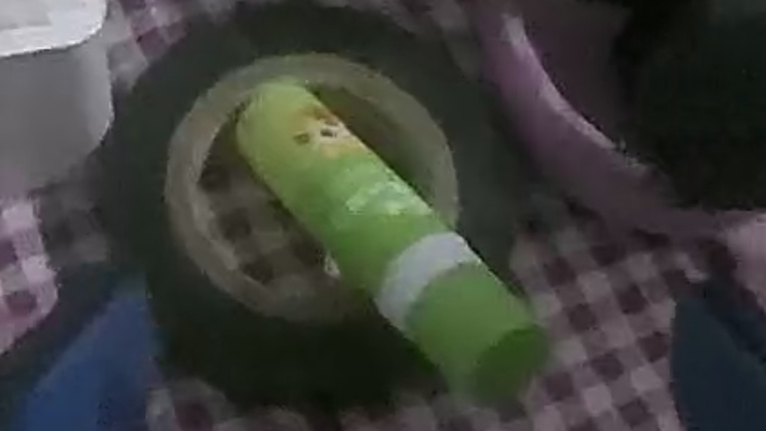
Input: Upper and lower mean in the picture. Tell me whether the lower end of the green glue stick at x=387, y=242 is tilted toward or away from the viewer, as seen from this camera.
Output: toward the viewer
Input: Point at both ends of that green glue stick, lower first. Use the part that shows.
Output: x=526, y=387 and x=250, y=96
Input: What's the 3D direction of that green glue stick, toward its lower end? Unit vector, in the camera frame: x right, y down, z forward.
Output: [0.55, 0.58, -0.60]
